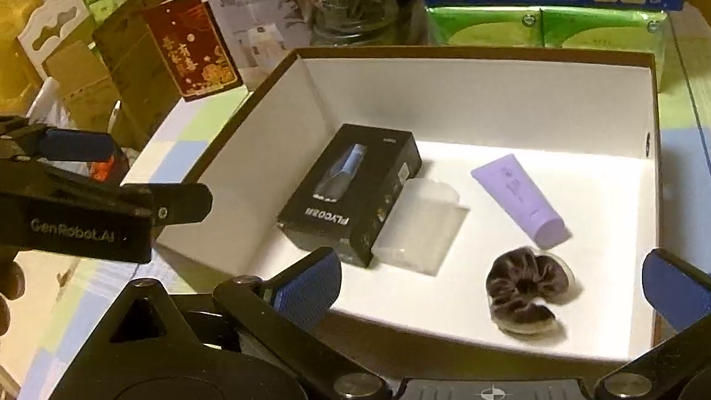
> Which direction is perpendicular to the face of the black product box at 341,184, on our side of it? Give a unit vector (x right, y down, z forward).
x=-0.31, y=-0.63, z=-0.71
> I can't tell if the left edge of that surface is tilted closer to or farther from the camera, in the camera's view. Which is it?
Farther from the camera.
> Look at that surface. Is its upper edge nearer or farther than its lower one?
Farther.
